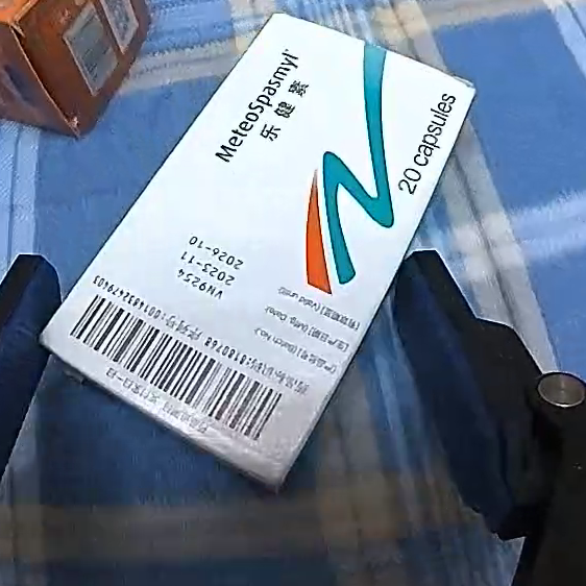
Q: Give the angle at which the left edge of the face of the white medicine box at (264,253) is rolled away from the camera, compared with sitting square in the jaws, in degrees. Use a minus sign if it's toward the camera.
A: 4
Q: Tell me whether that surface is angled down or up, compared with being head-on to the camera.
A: Up
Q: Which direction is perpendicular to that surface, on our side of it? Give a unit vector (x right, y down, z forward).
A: [0.01, -0.34, -0.94]
